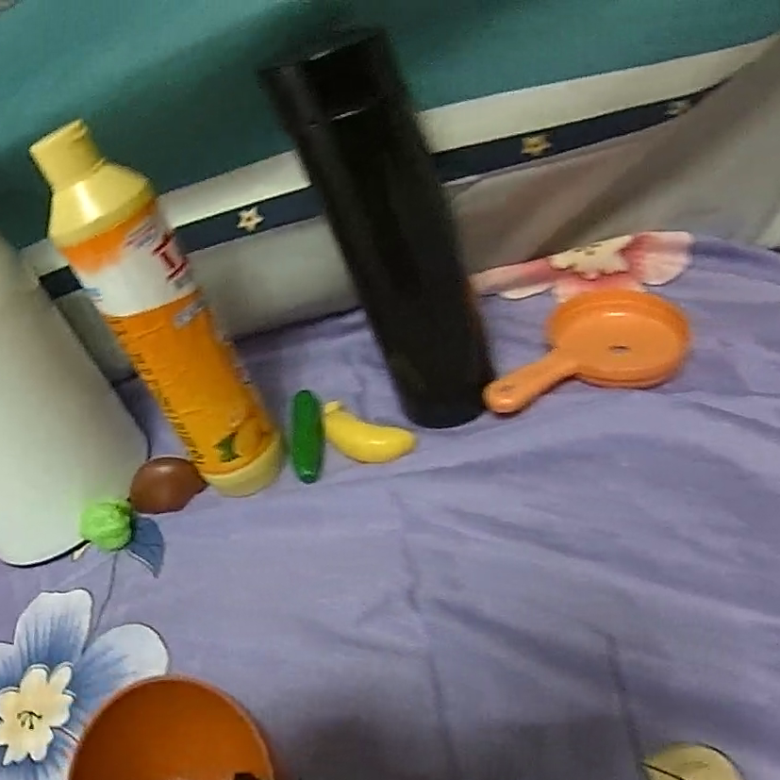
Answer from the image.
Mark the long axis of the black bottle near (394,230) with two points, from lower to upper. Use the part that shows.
(460,424) and (315,44)
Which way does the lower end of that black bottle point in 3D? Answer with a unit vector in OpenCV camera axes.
x=0.29, y=0.78, z=0.55
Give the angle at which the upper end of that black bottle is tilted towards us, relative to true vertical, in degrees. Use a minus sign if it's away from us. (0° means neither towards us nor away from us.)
-3
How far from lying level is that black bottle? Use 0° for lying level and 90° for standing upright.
87 degrees
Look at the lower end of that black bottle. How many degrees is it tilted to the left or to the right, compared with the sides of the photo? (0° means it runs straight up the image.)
21 degrees right
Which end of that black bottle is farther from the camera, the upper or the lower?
lower
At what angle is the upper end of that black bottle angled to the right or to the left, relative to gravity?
2 degrees left
